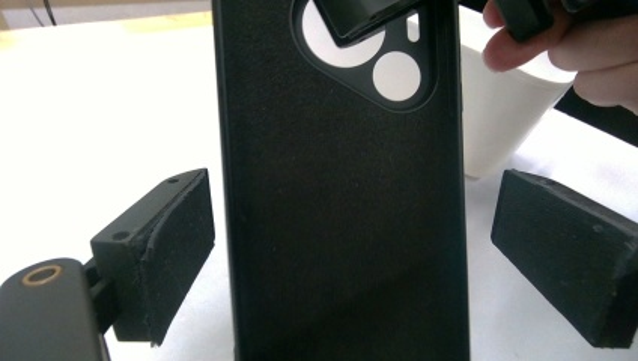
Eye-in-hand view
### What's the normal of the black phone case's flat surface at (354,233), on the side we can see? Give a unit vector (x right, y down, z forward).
[0.04, -0.29, -0.96]

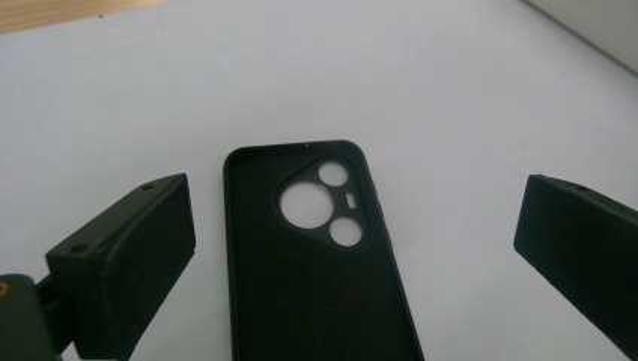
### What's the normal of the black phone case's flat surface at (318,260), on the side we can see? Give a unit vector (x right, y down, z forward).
[0.14, -0.52, -0.84]

